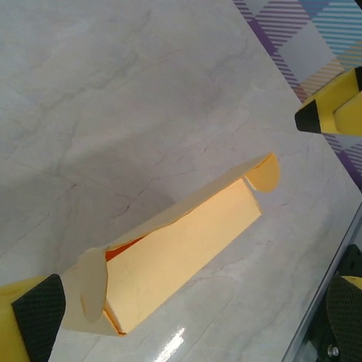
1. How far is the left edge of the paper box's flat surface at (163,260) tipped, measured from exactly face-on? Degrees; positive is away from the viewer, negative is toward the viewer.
-34
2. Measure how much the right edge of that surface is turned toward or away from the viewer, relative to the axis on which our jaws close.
39 deg away from the viewer
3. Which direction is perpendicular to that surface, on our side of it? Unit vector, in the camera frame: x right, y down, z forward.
(0.60, -0.27, -0.76)
